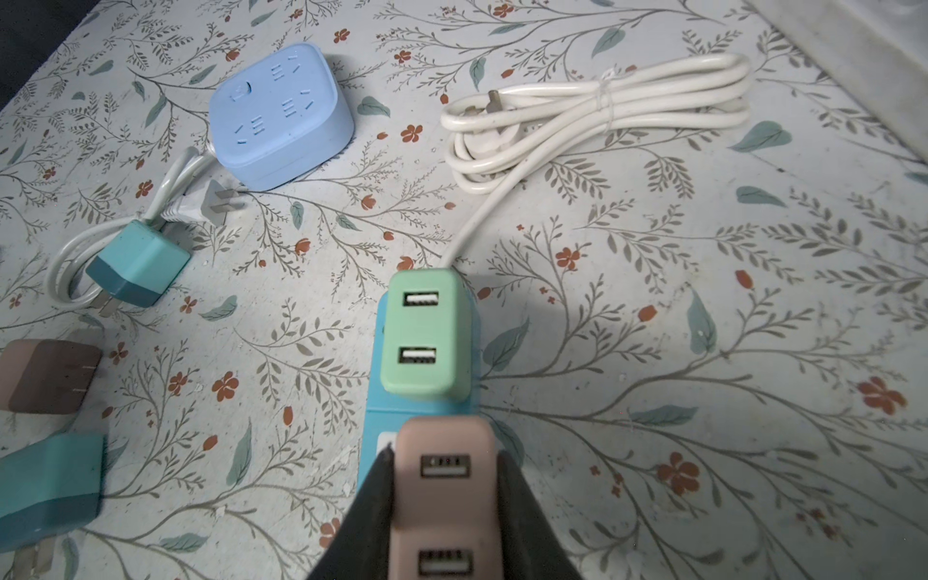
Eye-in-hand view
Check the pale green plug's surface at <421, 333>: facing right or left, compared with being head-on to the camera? left
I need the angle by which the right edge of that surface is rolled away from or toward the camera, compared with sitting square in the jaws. 11 degrees toward
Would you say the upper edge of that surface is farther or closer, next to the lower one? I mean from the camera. farther
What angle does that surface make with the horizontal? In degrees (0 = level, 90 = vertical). 1 degree
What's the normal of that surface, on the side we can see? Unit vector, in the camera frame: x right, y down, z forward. x=-0.13, y=-0.33, z=-0.94
